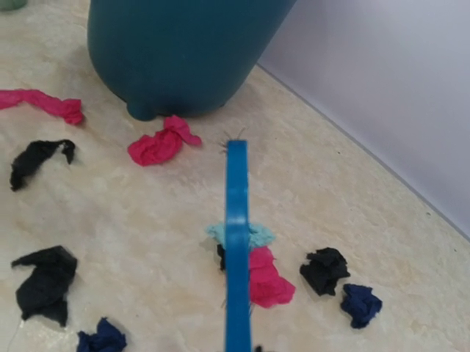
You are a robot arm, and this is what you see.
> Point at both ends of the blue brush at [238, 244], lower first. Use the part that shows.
[238, 351] and [237, 140]
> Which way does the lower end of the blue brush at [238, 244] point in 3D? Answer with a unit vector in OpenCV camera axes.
(0.01, 0.93, -0.37)
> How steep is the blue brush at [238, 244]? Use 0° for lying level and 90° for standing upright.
17°
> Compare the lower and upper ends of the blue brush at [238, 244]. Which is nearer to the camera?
lower
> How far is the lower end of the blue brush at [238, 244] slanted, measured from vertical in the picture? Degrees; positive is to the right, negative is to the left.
0
